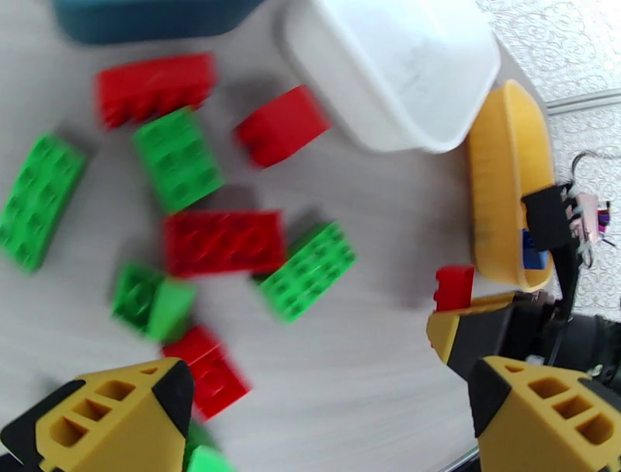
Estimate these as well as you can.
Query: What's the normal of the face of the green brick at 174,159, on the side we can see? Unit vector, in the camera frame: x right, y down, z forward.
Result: (0.53, -0.02, -0.85)
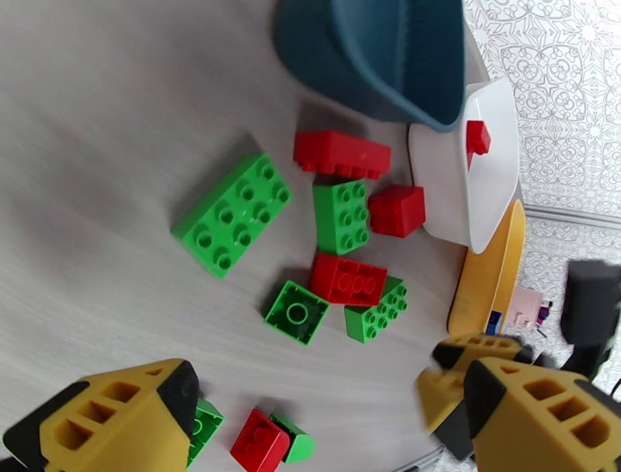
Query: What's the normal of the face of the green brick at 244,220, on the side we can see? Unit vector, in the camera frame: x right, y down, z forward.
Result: (0.66, 0.14, -0.74)
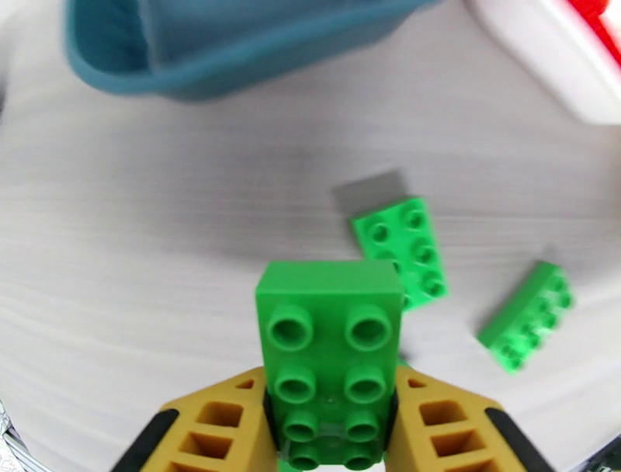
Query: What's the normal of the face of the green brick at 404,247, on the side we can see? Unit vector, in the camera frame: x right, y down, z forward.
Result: (0.05, 0.11, -0.99)
